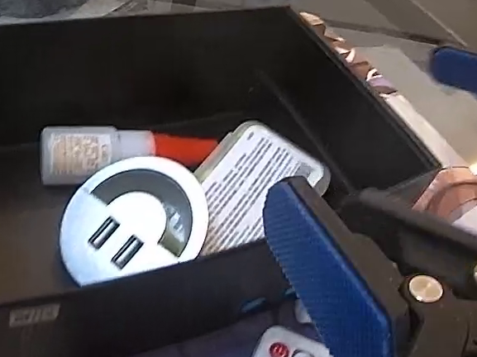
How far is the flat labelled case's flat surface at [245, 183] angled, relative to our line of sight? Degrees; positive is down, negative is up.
-33
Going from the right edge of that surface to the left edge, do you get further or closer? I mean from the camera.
Closer
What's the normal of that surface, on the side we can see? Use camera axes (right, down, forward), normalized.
(0.29, -0.52, -0.80)
